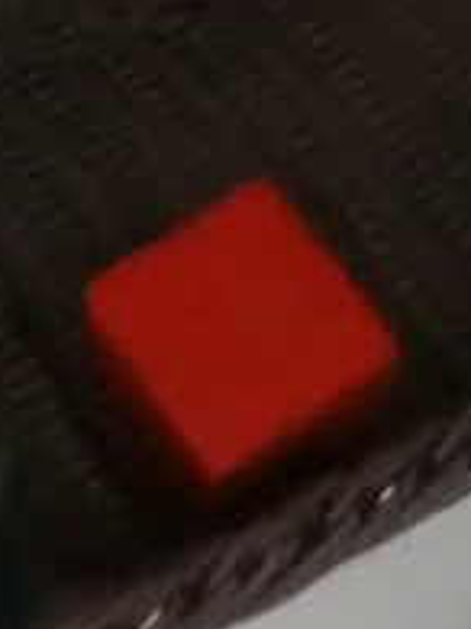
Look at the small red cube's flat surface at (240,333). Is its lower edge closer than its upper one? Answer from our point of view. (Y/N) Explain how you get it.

Normal (right, down, forward): (0.05, -0.30, -0.95)
Result: Y

